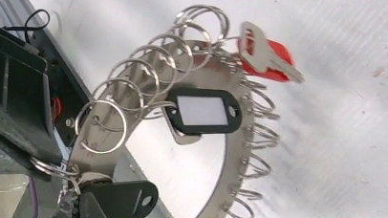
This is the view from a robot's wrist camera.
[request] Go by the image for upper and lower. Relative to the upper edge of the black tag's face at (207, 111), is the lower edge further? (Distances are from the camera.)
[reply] no
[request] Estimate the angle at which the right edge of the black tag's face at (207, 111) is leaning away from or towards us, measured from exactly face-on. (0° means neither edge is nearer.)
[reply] away by 44°
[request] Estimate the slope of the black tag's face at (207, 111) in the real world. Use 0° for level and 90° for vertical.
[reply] 80°
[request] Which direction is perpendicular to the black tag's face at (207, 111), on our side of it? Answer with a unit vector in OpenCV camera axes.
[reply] (0.65, -0.21, -0.73)
